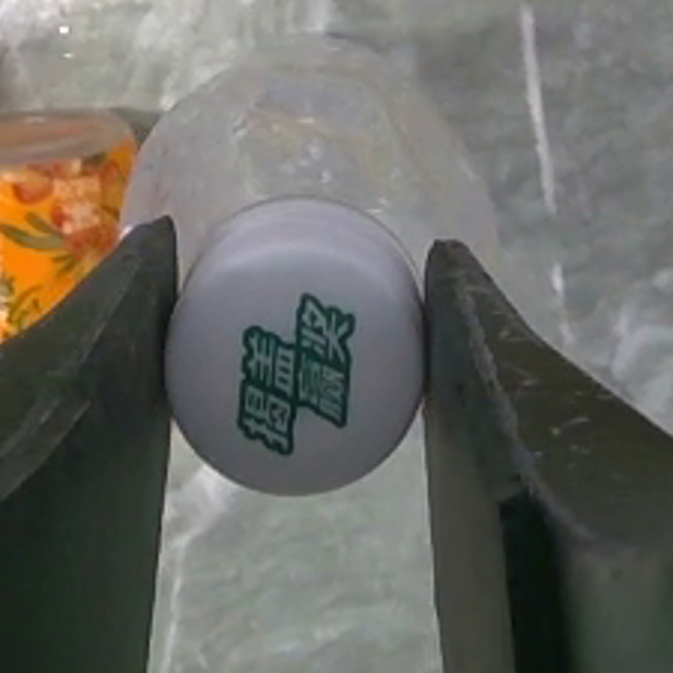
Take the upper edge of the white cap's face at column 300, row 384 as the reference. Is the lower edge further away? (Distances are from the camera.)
yes
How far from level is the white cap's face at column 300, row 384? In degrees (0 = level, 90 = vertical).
2 deg
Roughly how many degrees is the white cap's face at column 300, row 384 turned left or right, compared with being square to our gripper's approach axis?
3 deg right
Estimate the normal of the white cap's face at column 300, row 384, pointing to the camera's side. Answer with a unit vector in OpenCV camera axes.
(0.02, 0.31, -0.95)
